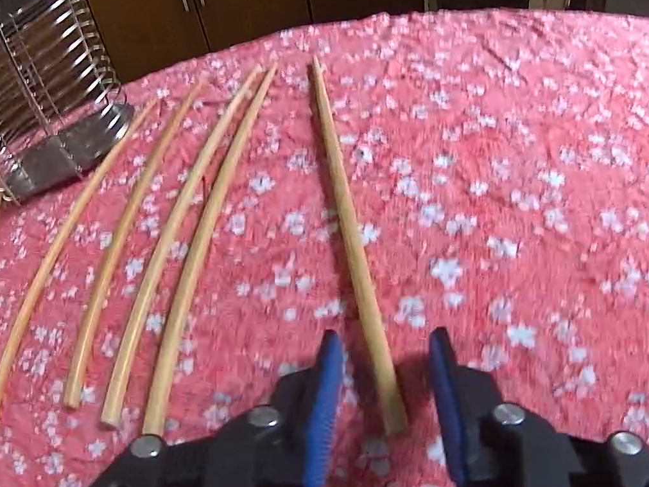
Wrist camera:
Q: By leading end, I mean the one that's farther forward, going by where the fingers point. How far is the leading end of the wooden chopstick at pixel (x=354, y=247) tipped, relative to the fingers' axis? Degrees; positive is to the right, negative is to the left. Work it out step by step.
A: Ends: upper (x=313, y=59); lower (x=400, y=433)
Axis, lower to upper (right, down, forward): x=-0.12, y=-0.75, z=0.65
Fingers: x=0.15, y=-0.25, z=0.96
Result: -16
